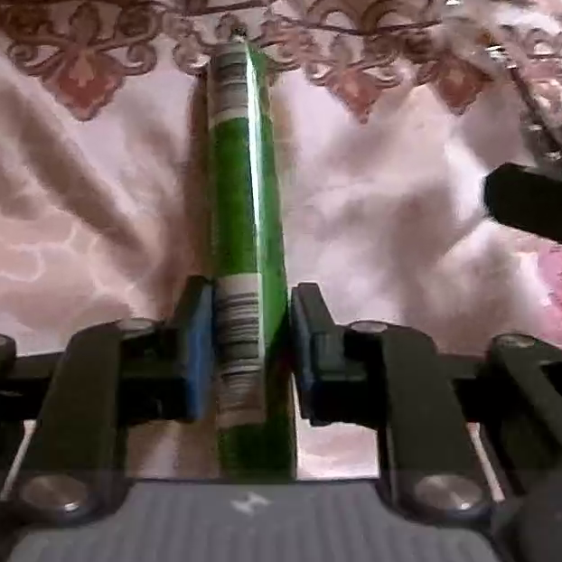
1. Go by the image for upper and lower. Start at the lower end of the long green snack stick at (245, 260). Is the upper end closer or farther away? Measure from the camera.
farther away
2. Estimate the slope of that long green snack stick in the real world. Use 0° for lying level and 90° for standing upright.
11°
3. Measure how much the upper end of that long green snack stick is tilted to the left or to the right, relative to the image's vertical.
to the left by 3°
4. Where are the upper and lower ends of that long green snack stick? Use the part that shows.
(233, 37) and (258, 482)
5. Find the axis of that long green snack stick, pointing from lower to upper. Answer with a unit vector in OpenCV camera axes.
(-0.08, -0.90, 0.43)
